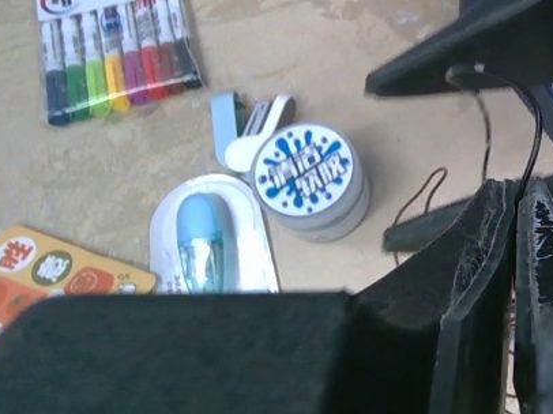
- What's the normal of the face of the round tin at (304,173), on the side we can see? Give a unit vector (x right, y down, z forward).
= [-0.25, -0.23, -0.94]
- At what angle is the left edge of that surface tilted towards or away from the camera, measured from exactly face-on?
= 13° away
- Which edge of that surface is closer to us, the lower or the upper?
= lower
